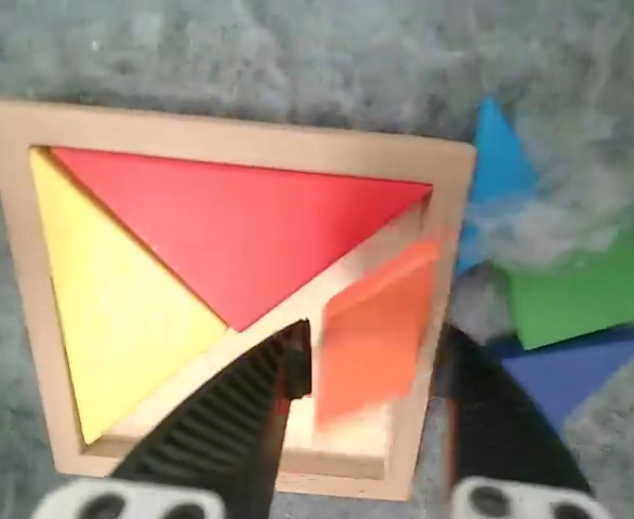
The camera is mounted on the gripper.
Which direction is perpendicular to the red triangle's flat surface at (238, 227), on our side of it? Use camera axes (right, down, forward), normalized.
[-0.08, 0.36, -0.93]
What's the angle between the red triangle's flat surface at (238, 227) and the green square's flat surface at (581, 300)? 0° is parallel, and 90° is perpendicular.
3°.
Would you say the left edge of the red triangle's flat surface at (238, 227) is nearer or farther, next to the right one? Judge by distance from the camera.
Farther.
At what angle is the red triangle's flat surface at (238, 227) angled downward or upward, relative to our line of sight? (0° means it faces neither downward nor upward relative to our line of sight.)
18° downward.
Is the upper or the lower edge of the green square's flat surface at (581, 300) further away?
The lower edge.
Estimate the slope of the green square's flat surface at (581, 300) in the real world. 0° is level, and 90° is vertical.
0°.
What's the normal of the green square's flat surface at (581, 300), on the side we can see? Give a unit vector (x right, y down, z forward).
[-0.09, 0.40, -0.91]
